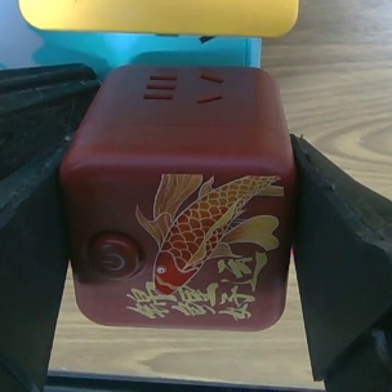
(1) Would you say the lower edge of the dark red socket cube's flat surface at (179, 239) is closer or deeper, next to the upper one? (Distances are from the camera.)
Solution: Deeper.
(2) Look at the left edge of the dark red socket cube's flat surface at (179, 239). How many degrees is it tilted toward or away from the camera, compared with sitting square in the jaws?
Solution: 1 deg away.
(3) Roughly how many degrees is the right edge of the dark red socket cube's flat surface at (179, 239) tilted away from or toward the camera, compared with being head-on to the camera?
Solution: 5 deg toward.
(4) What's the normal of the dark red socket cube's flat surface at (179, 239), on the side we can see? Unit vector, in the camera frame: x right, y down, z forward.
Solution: [-0.04, 0.54, -0.84]
